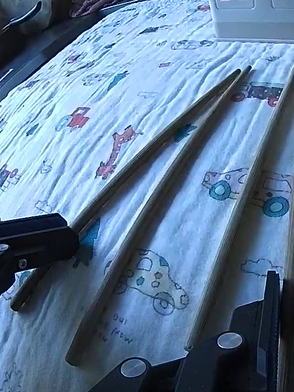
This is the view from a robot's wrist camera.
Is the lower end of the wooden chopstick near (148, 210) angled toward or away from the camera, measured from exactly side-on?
Toward.
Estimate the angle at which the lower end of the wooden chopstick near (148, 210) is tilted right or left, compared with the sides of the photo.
Left by 31 degrees.
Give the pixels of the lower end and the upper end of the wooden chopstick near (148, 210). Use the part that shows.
(70, 364) and (249, 67)
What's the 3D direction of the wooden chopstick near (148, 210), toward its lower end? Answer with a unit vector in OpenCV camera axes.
[-0.51, 0.77, -0.39]
